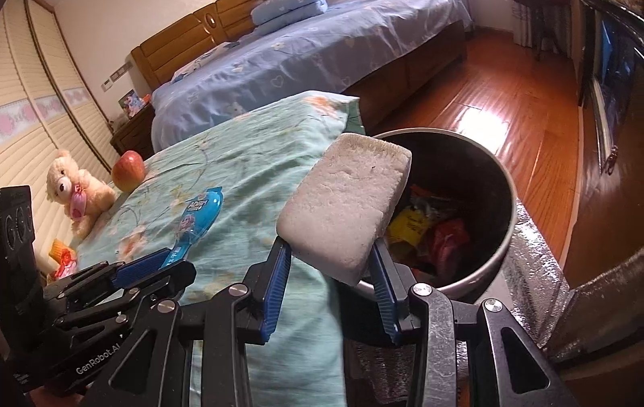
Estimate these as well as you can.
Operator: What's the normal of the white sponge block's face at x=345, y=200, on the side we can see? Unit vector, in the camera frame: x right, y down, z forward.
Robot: [-0.16, -0.57, -0.80]
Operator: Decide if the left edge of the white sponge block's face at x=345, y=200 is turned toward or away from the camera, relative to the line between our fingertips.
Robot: Away from the camera
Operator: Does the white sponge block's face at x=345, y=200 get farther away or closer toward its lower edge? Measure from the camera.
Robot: Closer
